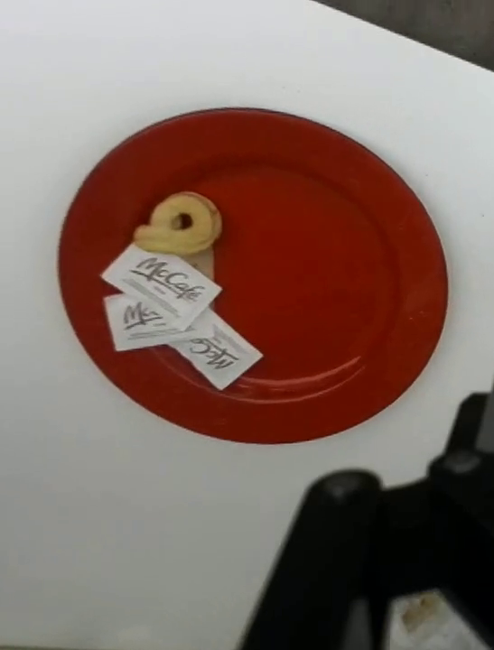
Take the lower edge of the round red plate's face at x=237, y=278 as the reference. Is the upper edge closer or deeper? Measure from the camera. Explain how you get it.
Normal (right, down, forward): [-0.20, 0.37, -0.91]
Result: closer
